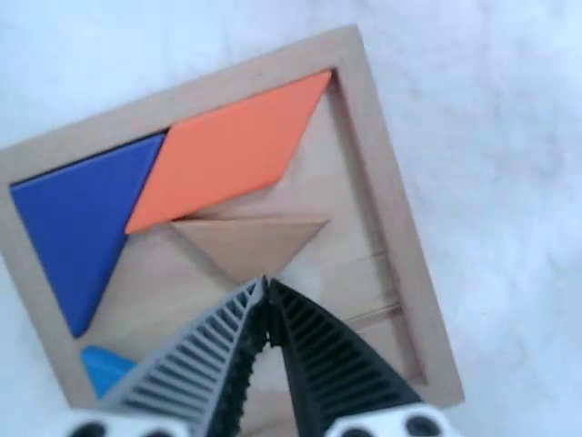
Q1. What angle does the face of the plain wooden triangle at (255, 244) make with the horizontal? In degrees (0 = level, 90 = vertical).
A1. 4 degrees

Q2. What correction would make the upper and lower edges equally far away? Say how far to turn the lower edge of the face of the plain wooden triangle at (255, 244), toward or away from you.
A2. Turn it toward me by 19 degrees

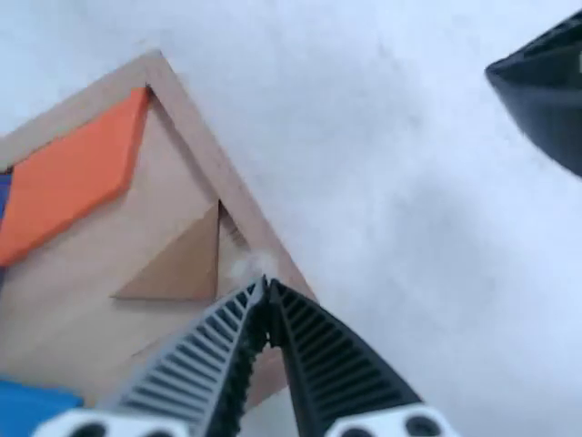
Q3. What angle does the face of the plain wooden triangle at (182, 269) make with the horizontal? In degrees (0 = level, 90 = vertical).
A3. 2 degrees

